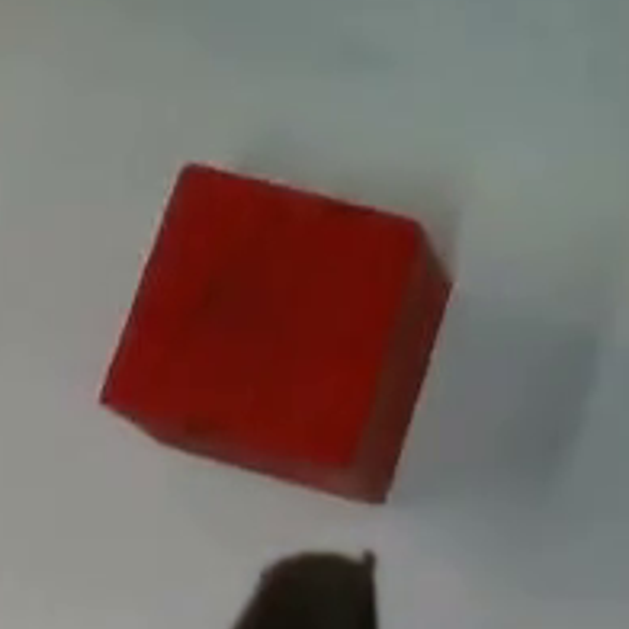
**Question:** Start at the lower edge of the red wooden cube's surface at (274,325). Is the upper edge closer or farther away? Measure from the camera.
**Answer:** farther away

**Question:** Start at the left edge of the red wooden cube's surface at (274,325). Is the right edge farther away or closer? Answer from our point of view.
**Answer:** closer

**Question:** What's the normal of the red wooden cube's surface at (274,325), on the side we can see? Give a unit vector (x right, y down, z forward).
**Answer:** [-0.20, -0.25, -0.95]

